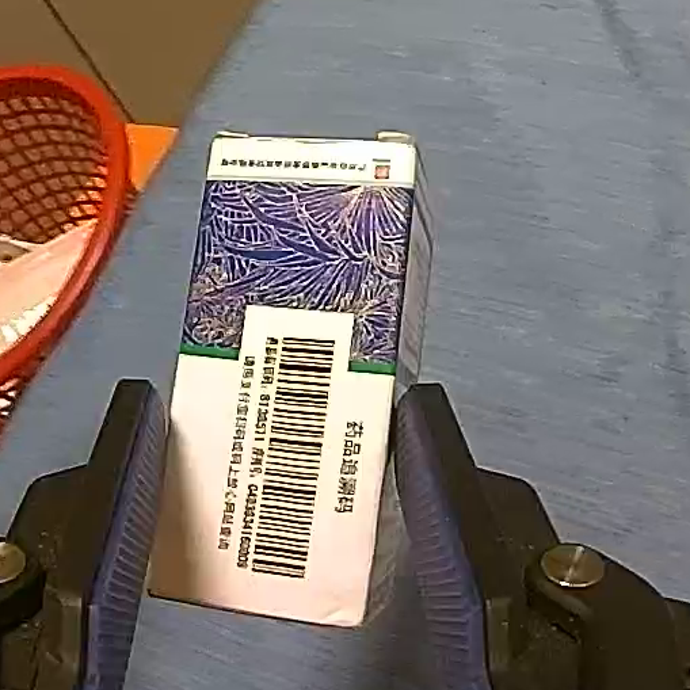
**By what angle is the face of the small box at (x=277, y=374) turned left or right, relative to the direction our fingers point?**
17 deg left

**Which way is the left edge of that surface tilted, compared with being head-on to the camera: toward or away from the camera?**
away

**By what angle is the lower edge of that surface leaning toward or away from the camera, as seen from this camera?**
3 deg toward

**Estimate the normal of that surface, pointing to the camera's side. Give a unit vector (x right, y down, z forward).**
(-0.16, -0.09, -0.98)

